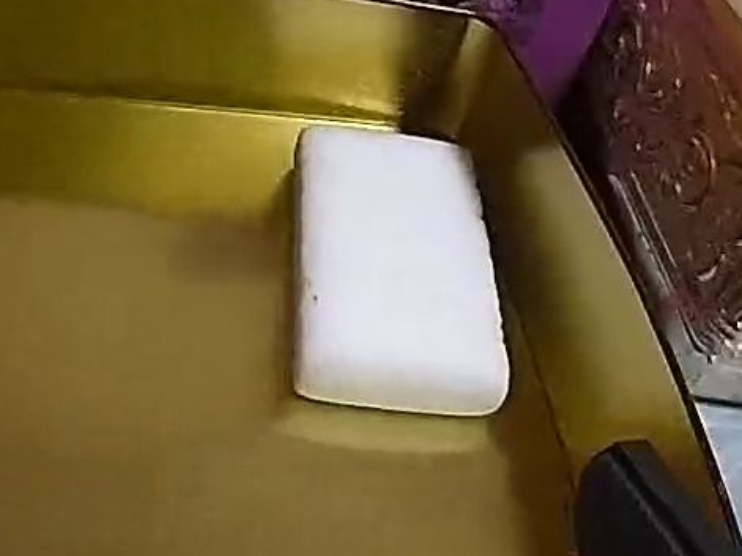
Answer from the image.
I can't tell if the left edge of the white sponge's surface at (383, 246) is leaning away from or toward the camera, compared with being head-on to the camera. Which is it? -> Toward
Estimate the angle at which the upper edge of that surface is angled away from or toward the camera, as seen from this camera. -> Away by 43°
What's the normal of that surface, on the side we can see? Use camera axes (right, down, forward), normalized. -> [0.25, -0.63, -0.73]
